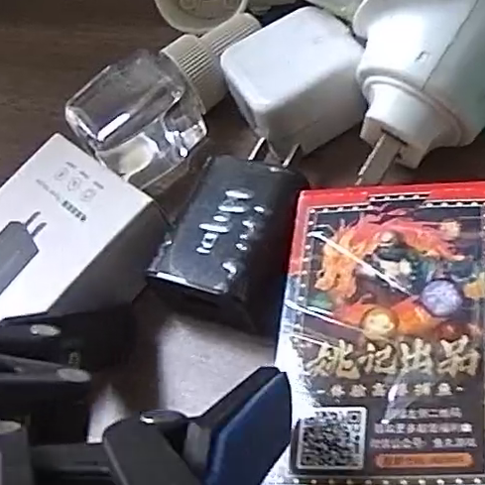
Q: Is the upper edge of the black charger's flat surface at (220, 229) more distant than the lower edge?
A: Yes
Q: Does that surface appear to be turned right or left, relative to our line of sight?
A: Left
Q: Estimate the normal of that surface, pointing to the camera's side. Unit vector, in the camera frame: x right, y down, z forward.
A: (-0.31, -0.54, -0.78)
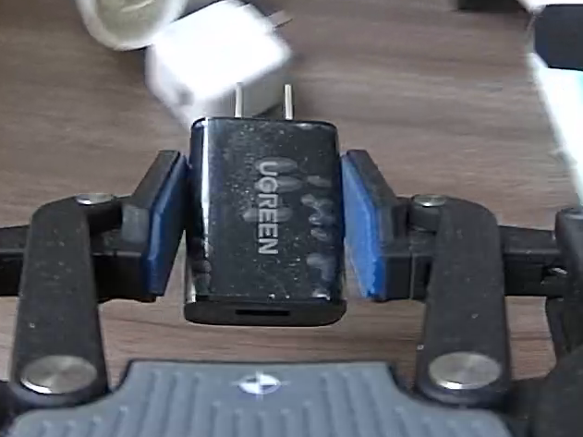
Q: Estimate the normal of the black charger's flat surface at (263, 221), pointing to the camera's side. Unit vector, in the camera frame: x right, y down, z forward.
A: (0.08, -0.32, -0.94)
